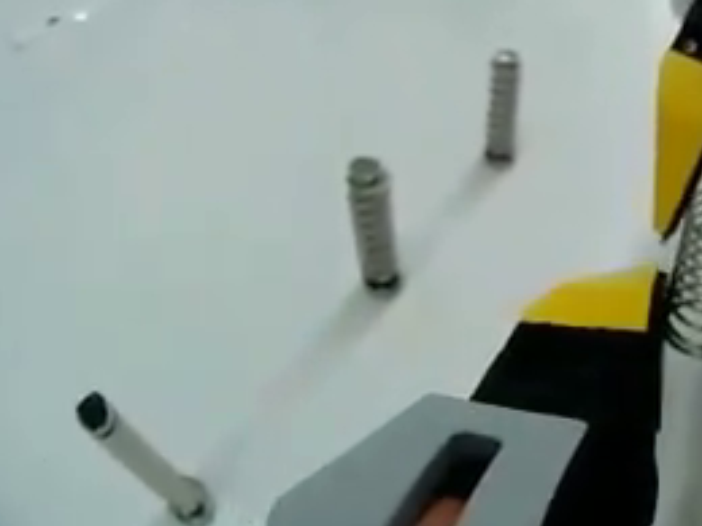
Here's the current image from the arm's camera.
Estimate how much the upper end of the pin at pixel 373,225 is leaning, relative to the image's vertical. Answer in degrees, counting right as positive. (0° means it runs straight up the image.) -7
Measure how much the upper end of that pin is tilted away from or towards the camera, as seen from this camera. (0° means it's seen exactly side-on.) 45° towards the camera
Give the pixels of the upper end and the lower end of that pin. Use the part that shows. 366,157 and 383,293
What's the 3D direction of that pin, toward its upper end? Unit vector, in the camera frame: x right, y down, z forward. x=-0.10, y=-0.67, z=-0.74
